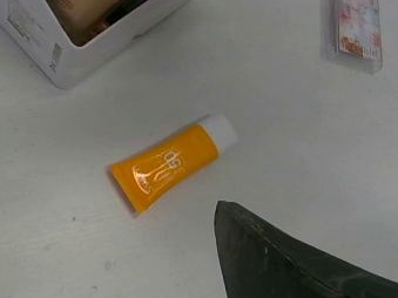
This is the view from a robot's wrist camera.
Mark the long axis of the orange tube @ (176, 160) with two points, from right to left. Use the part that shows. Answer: (231, 125) and (123, 193)
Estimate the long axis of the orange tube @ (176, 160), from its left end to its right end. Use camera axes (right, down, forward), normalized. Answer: (0.73, -0.47, 0.48)
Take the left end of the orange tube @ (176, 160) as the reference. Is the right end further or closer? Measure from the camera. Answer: Further.
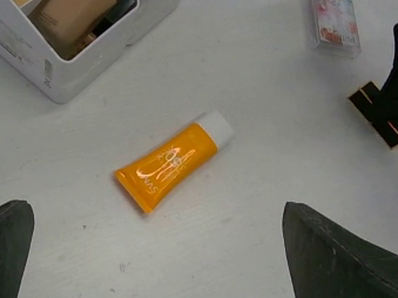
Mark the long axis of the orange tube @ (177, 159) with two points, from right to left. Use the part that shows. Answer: (227, 122) and (127, 196)
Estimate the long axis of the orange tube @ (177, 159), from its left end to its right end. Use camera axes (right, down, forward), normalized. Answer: (0.72, -0.54, 0.45)
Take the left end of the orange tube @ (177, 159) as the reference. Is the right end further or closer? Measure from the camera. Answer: Further.
